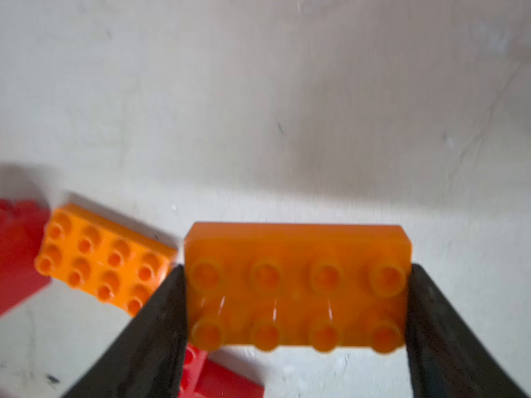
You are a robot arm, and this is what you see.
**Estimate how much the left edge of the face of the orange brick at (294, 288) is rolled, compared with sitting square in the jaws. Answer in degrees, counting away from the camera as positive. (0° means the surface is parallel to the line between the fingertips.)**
3

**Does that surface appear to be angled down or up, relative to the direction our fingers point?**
up

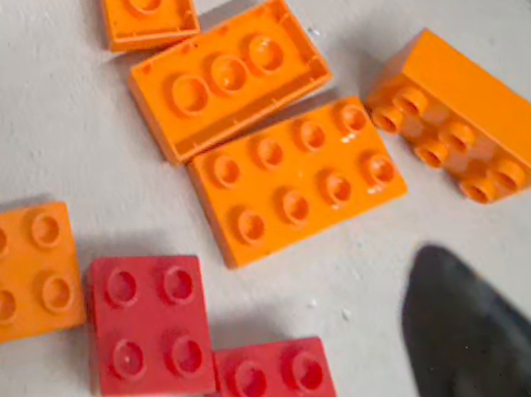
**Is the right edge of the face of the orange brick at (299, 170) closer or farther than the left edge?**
farther

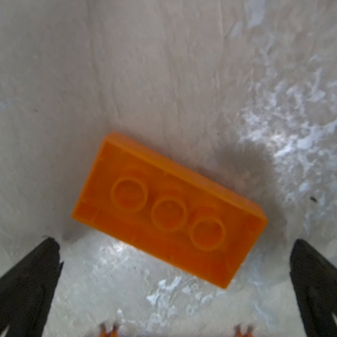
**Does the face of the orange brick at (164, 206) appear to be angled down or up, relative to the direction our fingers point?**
up

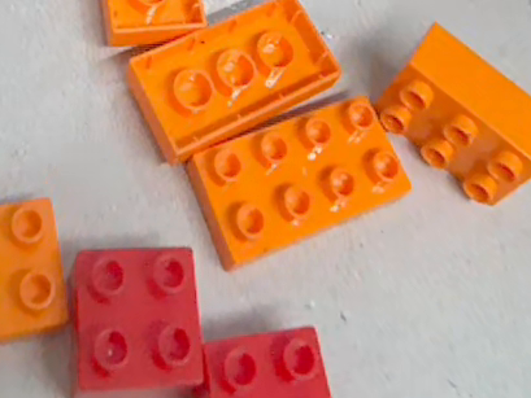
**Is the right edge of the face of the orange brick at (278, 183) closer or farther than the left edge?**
farther

